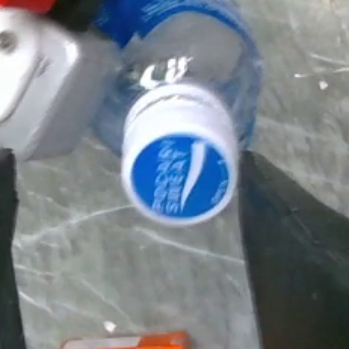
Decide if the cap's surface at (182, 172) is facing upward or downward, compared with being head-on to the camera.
downward
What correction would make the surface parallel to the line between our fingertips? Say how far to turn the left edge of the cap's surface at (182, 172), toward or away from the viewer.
turn it toward the viewer by 6 degrees
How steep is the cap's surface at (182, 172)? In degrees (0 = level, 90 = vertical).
12 degrees
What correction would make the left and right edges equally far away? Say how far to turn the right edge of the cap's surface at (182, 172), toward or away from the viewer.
turn it away from the viewer by 4 degrees
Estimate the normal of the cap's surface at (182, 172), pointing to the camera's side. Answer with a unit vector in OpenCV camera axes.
(-0.08, 0.37, -0.93)
